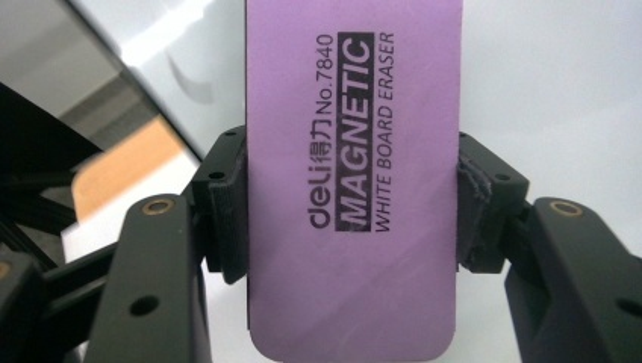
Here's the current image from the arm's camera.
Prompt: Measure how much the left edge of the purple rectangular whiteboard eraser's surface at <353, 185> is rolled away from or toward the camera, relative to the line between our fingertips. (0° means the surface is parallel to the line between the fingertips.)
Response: 0°

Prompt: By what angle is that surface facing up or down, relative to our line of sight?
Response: Down by 3°

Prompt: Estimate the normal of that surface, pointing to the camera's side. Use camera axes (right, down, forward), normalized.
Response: x=0.00, y=0.04, z=-1.00

